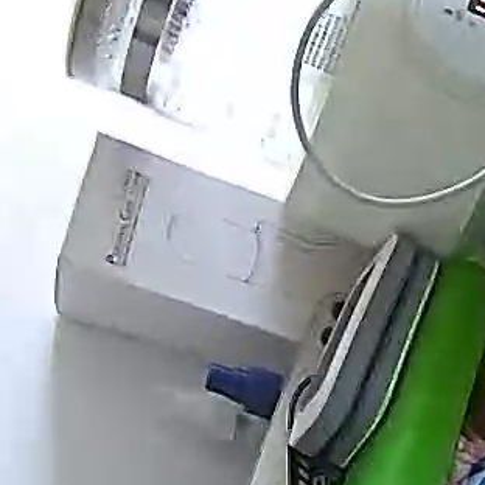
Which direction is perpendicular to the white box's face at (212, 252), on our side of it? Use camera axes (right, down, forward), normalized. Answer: x=0.15, y=-0.41, z=-0.90
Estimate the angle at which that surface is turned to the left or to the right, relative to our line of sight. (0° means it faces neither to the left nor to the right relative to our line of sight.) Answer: 8° to the right
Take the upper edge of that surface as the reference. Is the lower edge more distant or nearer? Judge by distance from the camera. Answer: Nearer
